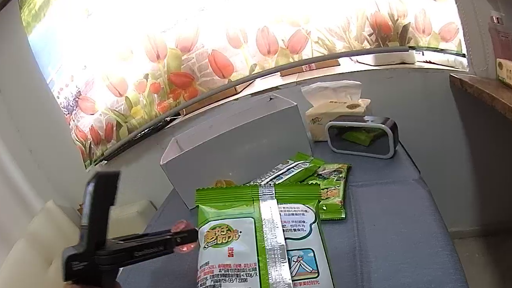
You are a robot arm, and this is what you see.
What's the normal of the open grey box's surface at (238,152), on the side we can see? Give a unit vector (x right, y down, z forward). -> (0.17, 0.27, -0.95)
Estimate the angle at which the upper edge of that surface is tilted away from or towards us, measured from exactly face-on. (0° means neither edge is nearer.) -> 18 deg towards.
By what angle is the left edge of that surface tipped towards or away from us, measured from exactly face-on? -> 7 deg towards.
